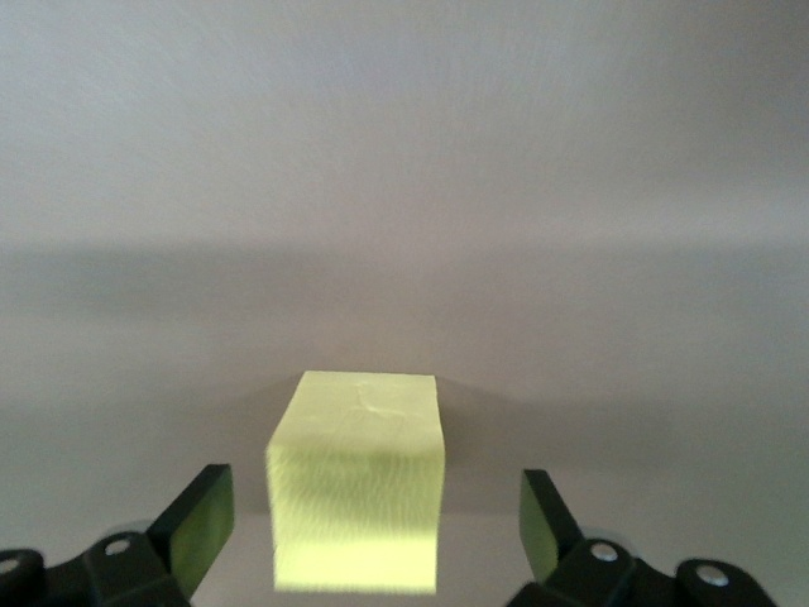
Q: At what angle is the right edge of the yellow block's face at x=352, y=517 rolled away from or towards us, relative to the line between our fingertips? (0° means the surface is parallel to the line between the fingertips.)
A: 0°.
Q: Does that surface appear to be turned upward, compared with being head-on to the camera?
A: Nope.
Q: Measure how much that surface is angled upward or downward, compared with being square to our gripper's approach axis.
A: 11° down.
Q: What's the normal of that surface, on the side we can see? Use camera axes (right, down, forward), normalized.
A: (-0.01, 0.26, -0.96)
